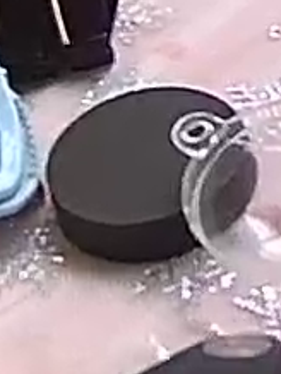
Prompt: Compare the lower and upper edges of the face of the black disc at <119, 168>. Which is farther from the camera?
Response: the upper edge

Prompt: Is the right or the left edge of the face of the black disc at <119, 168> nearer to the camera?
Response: the right edge

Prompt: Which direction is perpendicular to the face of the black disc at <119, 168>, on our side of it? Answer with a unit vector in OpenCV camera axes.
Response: (-0.27, -0.74, -0.61)

